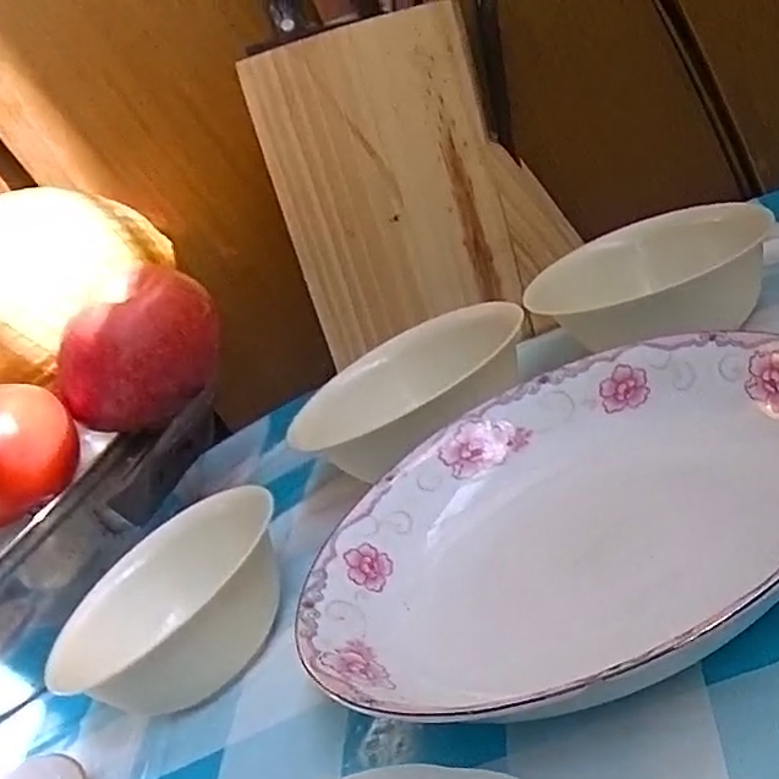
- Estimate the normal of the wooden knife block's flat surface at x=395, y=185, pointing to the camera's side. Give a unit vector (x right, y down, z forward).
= [-0.11, 0.39, -0.91]
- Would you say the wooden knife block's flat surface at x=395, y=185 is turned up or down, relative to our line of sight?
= down
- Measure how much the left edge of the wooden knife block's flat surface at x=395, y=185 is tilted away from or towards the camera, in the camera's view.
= away from the camera by 7°
